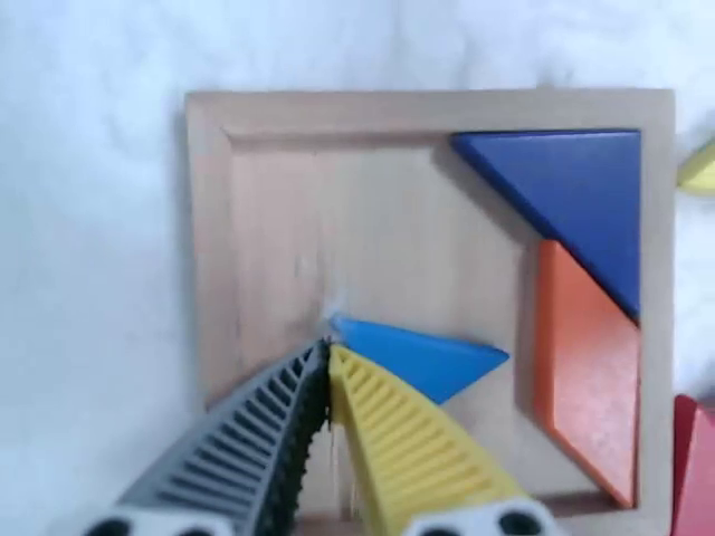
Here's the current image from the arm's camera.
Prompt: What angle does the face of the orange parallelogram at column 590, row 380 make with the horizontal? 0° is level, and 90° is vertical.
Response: 1 degree

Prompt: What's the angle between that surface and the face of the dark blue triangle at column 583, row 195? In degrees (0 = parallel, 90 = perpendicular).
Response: 2 degrees

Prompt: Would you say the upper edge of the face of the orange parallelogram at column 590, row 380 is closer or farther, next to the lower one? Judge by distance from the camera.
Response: closer

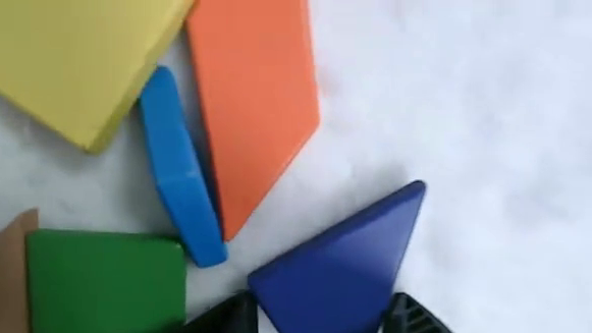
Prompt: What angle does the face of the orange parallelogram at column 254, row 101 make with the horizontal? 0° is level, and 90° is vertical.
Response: 4 degrees

